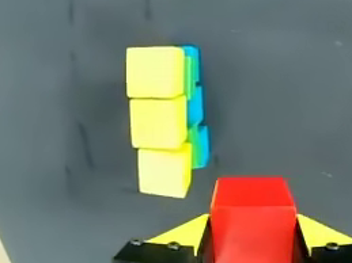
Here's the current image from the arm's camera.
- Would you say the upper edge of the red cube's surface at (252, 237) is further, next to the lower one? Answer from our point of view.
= nope
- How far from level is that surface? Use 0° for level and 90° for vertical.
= 4 degrees
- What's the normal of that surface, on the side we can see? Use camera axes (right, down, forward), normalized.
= [-0.26, 0.20, -0.94]
